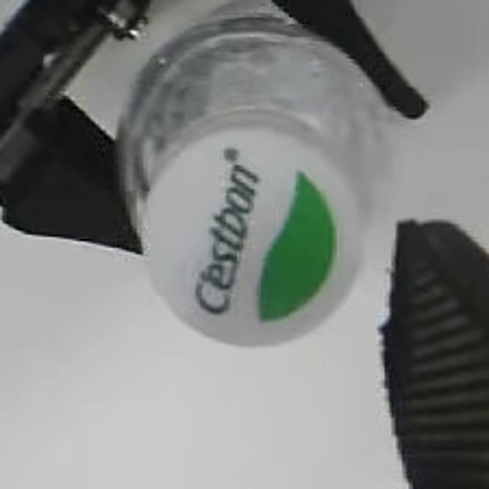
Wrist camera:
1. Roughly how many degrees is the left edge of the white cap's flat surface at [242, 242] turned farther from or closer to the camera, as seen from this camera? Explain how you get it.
Normal (right, down, forward): [-0.02, 0.19, -0.98]
Result: 1° farther.
